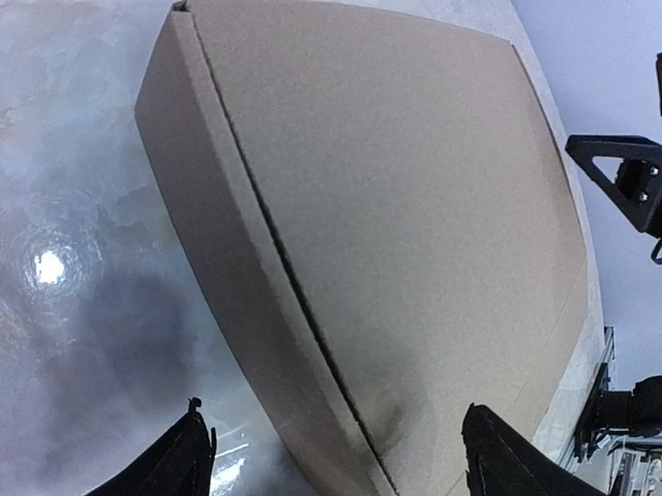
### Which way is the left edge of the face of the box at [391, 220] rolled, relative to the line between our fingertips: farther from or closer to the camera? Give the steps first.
Normal (right, down, forward): (0.60, -0.14, -0.79)
Line between the fingertips: (1.00, -0.02, -0.01)
Result: Closer

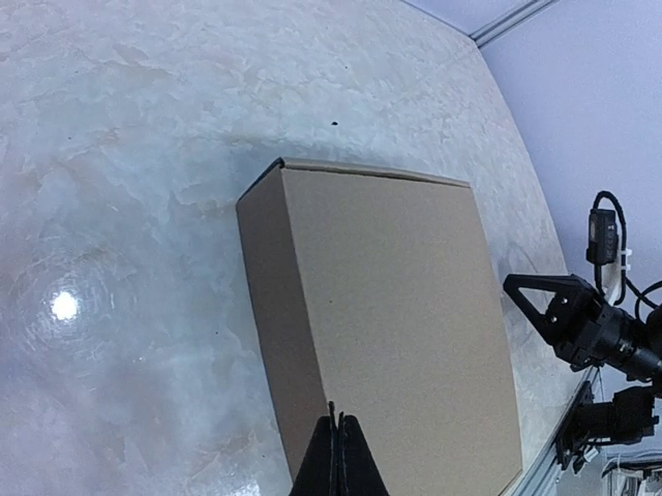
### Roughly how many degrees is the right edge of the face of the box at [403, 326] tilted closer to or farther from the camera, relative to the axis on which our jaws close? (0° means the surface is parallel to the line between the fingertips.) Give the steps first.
Normal (right, down, forward): (0.57, -0.25, -0.78)
Line between the fingertips: (1.00, -0.02, -0.01)
Result: 36° farther

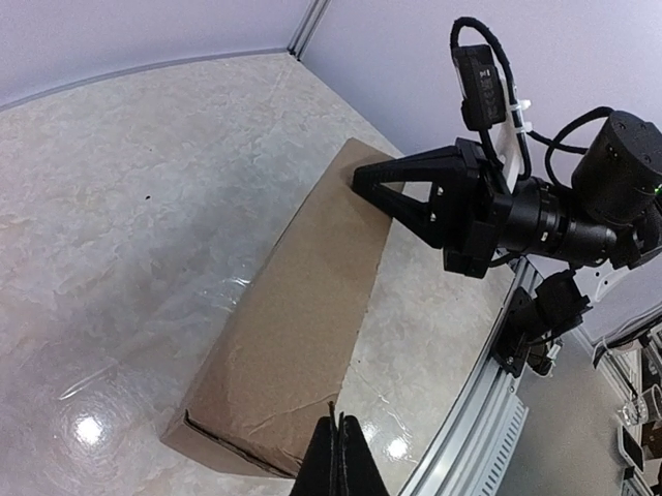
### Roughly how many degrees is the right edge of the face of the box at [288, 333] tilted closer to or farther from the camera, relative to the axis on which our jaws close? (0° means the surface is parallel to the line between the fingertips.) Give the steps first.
Normal (right, down, forward): (0.31, -0.64, -0.70)
Line between the fingertips: (1.00, -0.02, -0.01)
Result: 19° farther

